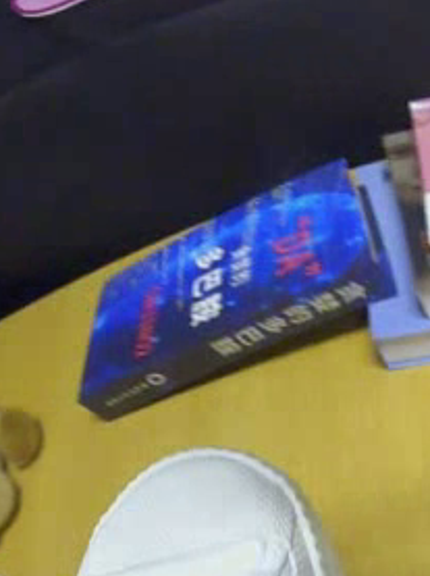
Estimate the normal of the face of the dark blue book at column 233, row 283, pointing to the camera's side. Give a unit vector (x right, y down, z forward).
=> x=-0.60, y=-0.63, z=-0.50
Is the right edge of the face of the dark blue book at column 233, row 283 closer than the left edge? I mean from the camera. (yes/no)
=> Yes
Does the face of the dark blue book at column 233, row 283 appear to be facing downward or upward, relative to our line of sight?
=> Up
